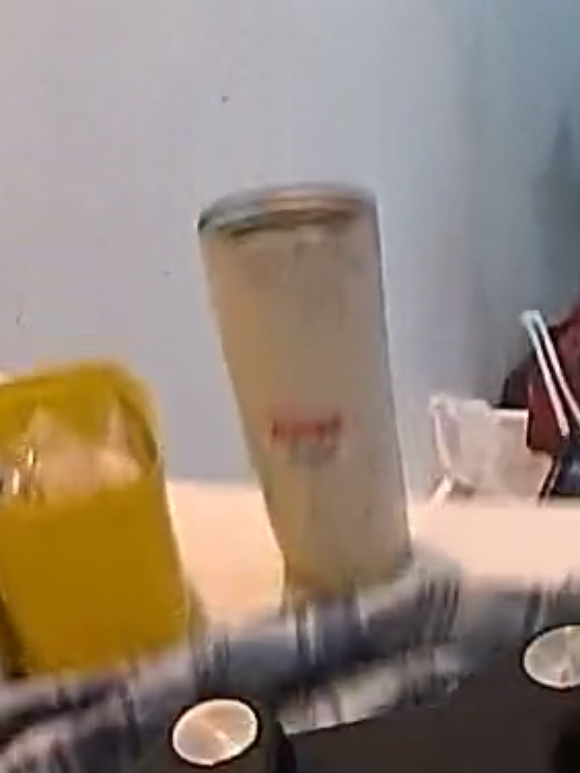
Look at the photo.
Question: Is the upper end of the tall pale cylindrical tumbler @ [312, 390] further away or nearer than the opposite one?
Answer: nearer

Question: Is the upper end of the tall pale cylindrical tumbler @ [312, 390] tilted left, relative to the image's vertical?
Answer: yes

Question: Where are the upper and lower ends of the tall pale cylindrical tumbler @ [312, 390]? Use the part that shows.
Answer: [284, 188] and [354, 589]

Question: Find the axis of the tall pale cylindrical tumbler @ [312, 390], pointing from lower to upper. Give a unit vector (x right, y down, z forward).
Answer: [-0.14, -0.91, -0.39]

